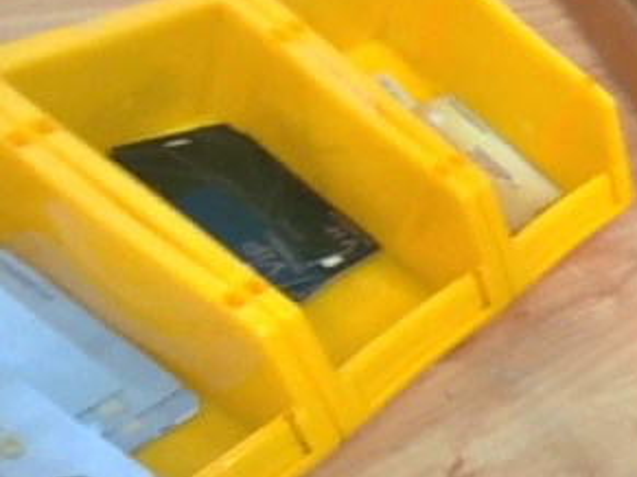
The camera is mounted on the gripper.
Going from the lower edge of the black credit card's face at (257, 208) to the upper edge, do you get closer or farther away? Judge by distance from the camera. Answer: Farther away
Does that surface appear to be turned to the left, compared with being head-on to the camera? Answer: No
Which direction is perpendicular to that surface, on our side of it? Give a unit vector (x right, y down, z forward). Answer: x=0.19, y=-0.59, z=-0.79
